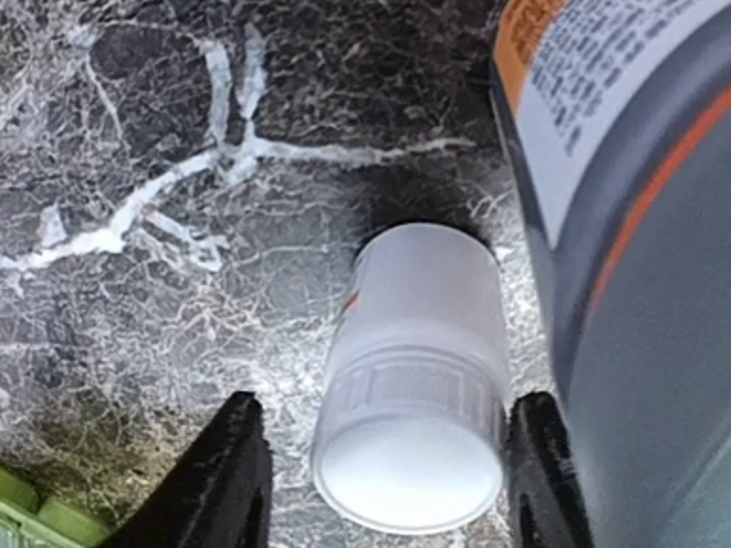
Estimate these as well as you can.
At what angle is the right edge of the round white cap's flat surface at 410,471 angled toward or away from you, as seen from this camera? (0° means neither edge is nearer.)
7° toward me
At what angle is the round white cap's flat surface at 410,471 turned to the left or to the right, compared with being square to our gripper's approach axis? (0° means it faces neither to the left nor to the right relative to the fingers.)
6° to the left
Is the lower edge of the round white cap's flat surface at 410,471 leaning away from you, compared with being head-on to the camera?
Yes
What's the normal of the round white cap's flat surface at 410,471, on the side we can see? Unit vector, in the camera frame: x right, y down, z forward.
(-0.14, 0.50, -0.86)
